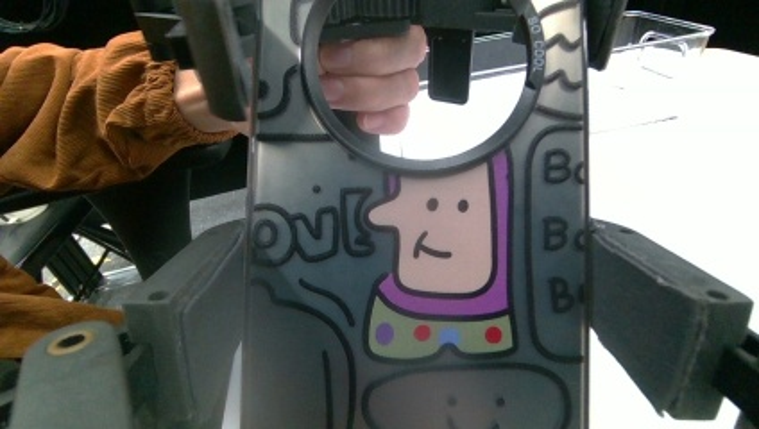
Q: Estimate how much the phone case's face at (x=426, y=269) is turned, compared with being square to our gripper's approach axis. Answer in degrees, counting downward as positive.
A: -19
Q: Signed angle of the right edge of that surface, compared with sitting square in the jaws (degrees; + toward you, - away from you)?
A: 1
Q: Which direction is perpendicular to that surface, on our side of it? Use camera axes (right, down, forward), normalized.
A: x=-0.01, y=-0.01, z=-1.00
